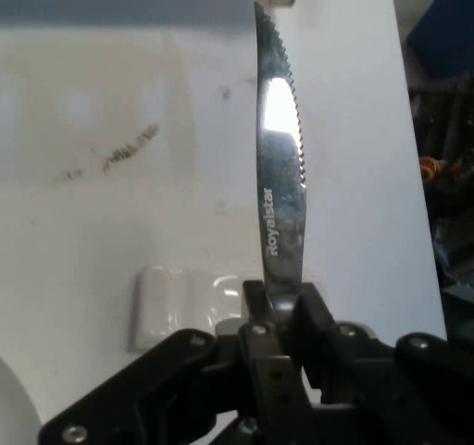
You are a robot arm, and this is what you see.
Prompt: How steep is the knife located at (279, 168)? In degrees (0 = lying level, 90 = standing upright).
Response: 13°.

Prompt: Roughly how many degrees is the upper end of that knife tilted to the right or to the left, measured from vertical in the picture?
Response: Left by 3°.

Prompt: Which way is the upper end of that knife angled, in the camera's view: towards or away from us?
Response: Away.

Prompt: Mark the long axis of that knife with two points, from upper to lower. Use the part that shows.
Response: (272, 1) and (287, 325)

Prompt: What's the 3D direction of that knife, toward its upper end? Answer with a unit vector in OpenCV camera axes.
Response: x=-0.04, y=-0.99, z=0.15

